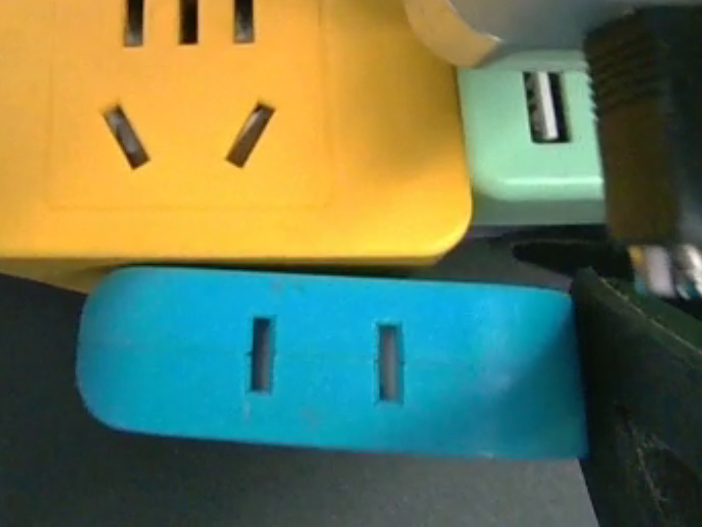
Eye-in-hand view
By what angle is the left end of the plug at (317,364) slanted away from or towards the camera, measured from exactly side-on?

towards by 8 degrees

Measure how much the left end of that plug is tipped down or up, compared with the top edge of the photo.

up by 3 degrees

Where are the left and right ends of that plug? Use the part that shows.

(77,350) and (580,378)

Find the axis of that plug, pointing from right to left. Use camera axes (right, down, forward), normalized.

[-0.99, -0.03, -0.16]

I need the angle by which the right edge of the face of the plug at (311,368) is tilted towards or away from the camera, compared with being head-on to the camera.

away by 6 degrees

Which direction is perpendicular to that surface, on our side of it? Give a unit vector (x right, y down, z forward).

[0.16, 0.01, -0.99]

